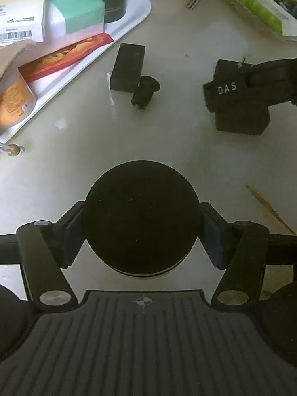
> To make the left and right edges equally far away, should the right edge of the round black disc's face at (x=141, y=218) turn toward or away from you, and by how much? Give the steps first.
Normal (right, down, forward): (-0.04, -0.34, -0.94)
Result: turn it away from me by 4 degrees
